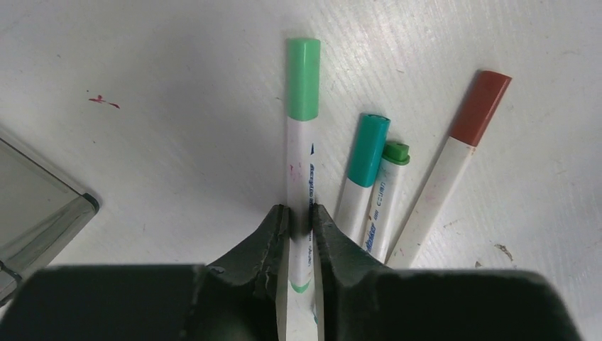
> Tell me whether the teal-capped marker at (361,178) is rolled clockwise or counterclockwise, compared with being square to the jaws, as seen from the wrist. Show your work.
Ends: upper (376,114); lower (345,241)
Axis, lower to upper (right, down, forward): x=0.15, y=-0.91, z=-0.38
Fingers: x=0.01, y=-0.76, z=0.65
Result: clockwise
